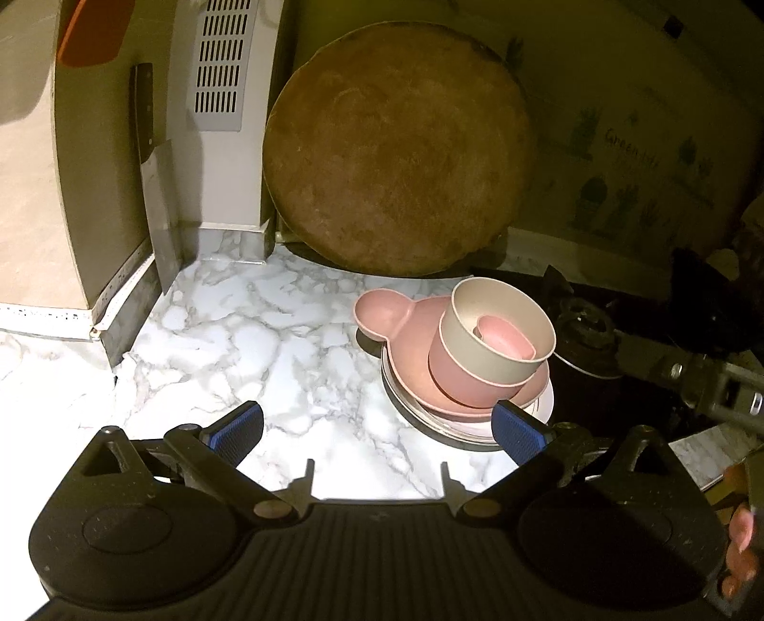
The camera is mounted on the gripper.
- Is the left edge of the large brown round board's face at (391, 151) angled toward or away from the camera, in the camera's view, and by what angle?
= Toward by 7 degrees
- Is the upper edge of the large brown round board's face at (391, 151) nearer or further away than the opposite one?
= Nearer
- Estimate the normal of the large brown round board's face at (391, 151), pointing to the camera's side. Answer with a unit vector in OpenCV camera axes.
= (0.10, 0.65, -0.75)
